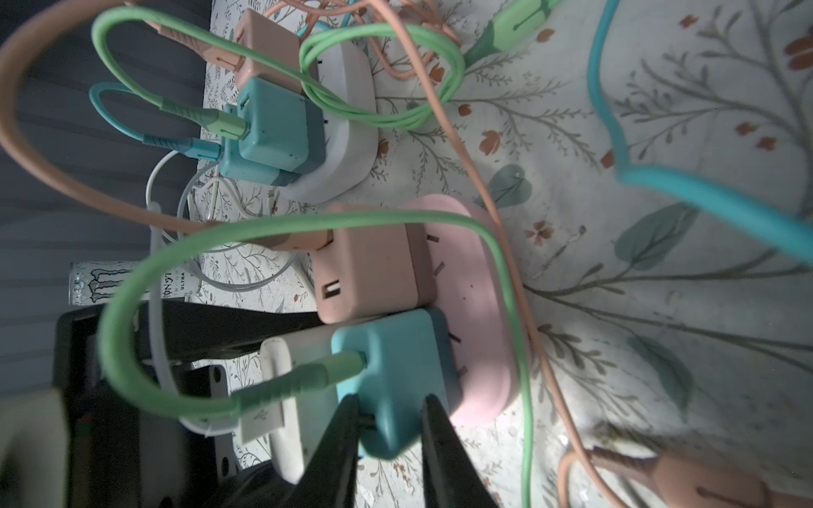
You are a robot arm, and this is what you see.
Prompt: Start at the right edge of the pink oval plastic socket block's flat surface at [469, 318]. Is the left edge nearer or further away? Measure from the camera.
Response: Further away

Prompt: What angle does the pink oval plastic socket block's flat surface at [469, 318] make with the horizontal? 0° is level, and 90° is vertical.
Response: 3°

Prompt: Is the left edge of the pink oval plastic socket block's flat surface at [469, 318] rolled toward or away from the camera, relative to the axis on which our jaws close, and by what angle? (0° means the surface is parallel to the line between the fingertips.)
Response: Away by 40°

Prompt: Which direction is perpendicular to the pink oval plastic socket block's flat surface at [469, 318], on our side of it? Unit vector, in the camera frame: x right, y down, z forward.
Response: x=-0.60, y=0.01, z=-0.80

